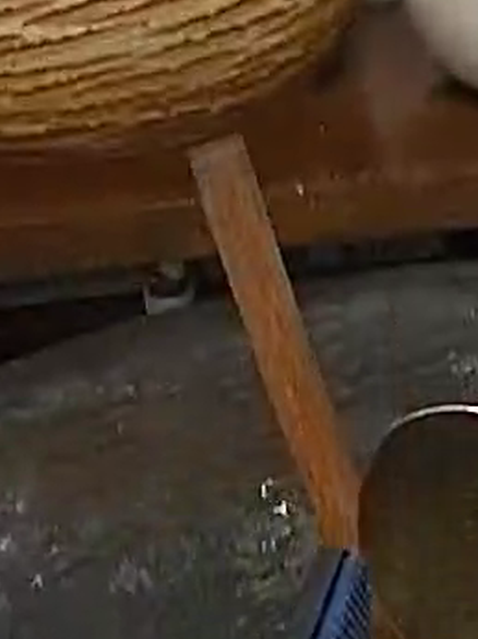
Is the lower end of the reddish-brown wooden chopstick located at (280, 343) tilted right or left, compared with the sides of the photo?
Right
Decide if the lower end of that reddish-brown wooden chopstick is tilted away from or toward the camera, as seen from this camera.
Away
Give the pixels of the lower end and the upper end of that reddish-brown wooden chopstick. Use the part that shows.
(356, 544) and (210, 140)
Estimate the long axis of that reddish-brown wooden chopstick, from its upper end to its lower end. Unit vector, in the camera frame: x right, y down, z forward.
x=0.34, y=0.93, z=0.15
